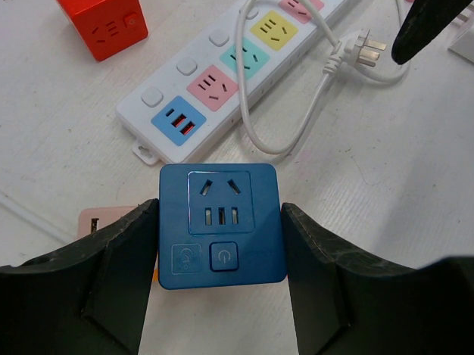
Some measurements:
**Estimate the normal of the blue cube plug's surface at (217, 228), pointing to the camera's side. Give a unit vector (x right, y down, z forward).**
(0.13, -0.34, -0.93)

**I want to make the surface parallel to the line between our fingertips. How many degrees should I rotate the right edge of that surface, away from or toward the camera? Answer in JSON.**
{"turn": "toward", "degrees": 7}

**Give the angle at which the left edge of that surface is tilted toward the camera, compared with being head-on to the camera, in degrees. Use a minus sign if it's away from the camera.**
4

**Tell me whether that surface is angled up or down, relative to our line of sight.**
Up

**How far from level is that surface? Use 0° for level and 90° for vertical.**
7°

